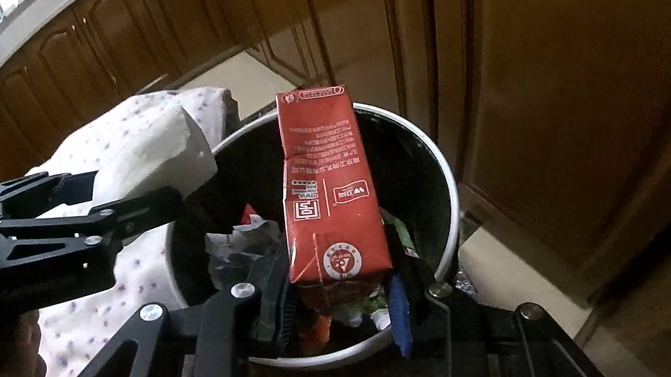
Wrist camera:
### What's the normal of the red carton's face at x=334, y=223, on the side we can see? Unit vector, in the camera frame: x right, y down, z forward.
(-0.10, -0.60, -0.80)

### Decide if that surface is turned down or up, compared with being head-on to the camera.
up

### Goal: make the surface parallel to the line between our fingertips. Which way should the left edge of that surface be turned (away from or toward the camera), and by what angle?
turn it 6 deg toward the camera

